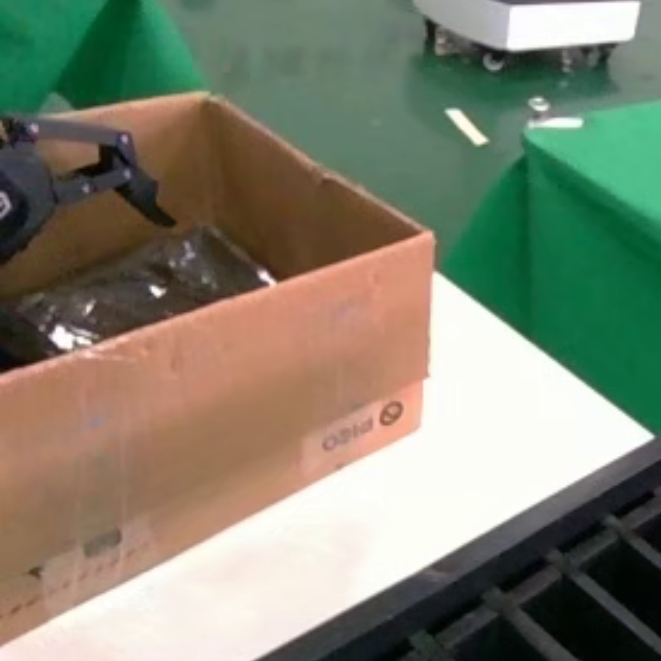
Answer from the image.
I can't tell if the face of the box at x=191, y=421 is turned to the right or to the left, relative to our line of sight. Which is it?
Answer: to the right
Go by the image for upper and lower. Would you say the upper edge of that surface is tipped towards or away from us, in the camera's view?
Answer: towards us
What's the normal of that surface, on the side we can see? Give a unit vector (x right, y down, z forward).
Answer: x=0.53, y=0.50, z=-0.69
